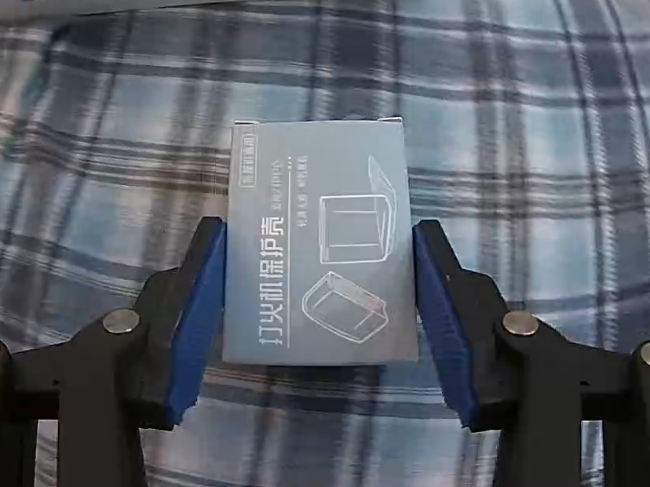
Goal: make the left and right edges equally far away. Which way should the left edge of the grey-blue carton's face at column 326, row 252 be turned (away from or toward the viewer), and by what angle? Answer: Turn it 1 degree toward the viewer
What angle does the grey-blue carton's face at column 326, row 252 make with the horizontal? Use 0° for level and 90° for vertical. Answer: 4 degrees
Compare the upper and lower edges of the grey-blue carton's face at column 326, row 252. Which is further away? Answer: The upper edge
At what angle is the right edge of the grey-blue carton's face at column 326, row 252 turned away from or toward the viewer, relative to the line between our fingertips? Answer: 3 degrees toward the viewer
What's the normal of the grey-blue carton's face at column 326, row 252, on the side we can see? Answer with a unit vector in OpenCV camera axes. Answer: [-0.03, -0.16, -0.99]
